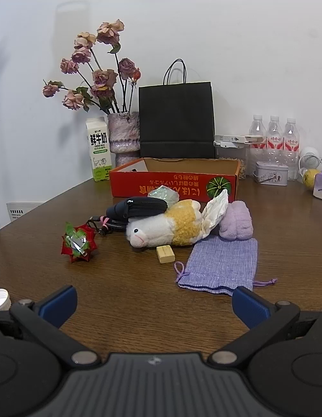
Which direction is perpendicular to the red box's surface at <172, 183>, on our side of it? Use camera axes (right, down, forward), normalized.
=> x=-0.33, y=0.37, z=-0.87
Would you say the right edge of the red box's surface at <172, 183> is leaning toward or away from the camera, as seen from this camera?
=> toward
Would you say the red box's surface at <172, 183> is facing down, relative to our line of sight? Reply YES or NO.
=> YES
